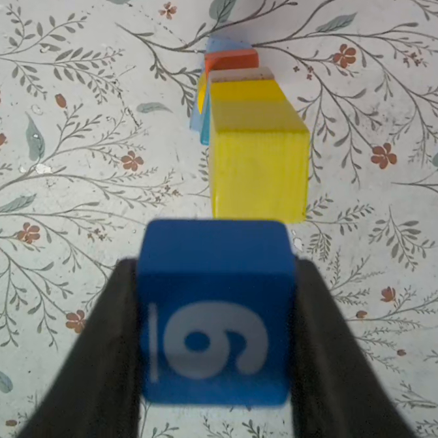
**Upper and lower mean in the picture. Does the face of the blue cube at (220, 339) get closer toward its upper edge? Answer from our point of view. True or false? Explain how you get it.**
Normal (right, down, forward): [0.00, 0.55, -0.84]
Result: True.

